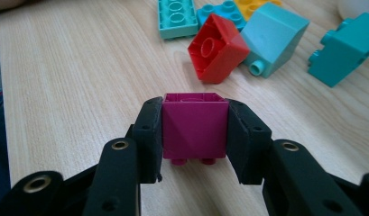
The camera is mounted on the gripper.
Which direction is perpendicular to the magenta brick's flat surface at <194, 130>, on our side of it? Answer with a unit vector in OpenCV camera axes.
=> (0.04, 0.12, -0.99)
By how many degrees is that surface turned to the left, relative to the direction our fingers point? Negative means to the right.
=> 0
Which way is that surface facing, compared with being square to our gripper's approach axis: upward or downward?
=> Upward
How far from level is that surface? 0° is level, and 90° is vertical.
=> 38 degrees
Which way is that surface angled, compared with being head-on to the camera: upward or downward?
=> Downward
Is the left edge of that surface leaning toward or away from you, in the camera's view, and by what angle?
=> 5 degrees toward me
